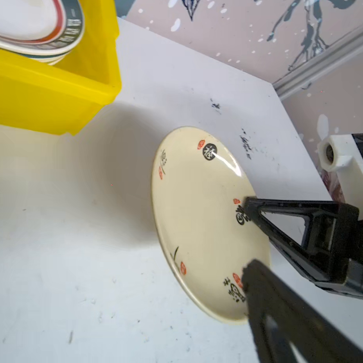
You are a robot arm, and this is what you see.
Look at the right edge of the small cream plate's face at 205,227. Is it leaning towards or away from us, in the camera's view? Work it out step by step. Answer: Normal (right, down, forward): x=0.74, y=-0.27, z=-0.61
Result: away from us
